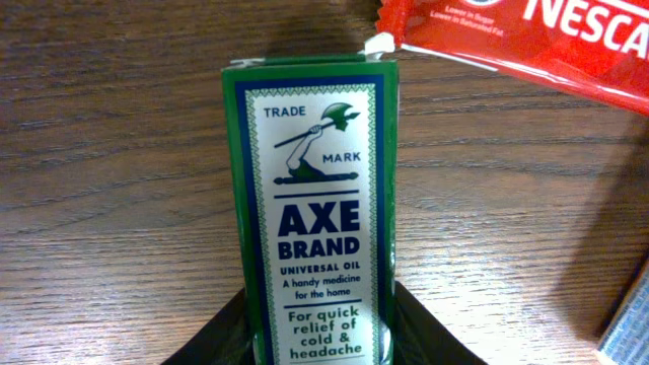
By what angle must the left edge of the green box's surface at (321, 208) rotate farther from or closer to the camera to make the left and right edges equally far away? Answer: turn it 4 degrees farther from the camera
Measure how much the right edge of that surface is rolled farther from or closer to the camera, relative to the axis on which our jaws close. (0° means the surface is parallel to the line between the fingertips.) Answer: 4 degrees farther from the camera
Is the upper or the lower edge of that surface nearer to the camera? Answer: the upper edge
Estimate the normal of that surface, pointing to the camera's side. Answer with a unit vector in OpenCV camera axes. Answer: x=0.07, y=0.23, z=-0.97
